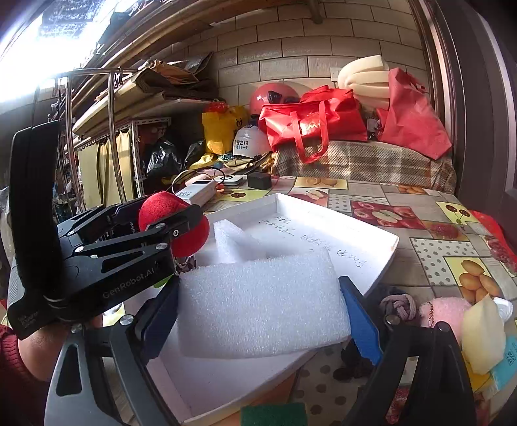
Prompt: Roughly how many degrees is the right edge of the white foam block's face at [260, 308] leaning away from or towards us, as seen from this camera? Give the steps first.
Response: Normal (right, down, forward): [-0.07, -0.61, -0.79]
Result: 4 degrees towards

